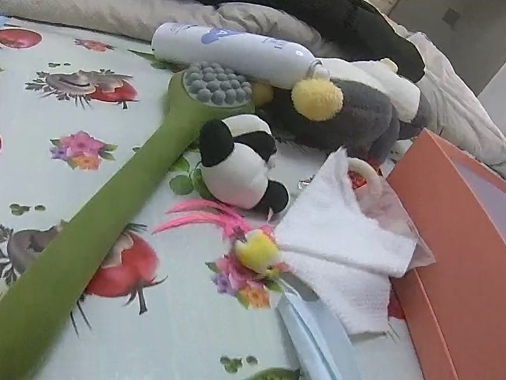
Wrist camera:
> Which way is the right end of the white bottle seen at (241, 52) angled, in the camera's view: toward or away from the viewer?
toward
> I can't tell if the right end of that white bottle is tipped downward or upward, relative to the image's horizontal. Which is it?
down
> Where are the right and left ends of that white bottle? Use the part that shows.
(328, 77) and (152, 37)
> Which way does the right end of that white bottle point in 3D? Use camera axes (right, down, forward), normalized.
[0.85, 0.36, -0.37]
